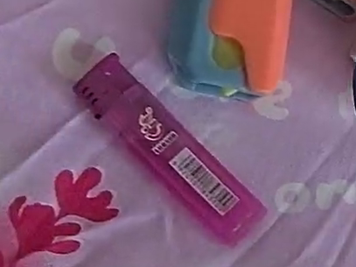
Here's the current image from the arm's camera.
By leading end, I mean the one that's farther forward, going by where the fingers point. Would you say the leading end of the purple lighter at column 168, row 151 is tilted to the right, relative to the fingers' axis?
no
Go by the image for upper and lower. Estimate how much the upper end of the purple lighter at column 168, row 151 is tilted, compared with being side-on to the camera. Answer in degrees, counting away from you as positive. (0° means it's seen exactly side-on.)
-3
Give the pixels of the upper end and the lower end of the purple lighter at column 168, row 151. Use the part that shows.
column 90, row 66 and column 250, row 231
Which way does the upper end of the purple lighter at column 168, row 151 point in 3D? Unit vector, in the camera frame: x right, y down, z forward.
x=-0.68, y=-0.73, z=-0.04
